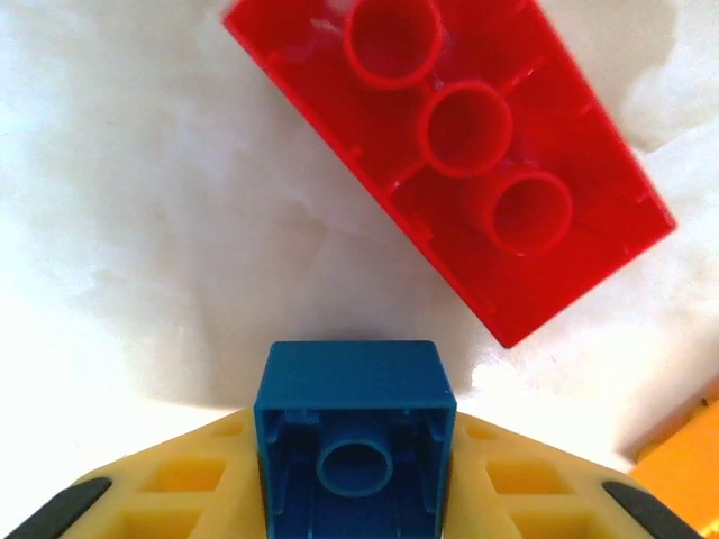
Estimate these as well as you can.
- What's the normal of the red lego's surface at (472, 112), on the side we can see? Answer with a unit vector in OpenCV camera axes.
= [0.05, 0.33, -0.94]
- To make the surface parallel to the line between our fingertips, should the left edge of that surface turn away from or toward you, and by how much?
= Turn it 3° away from me
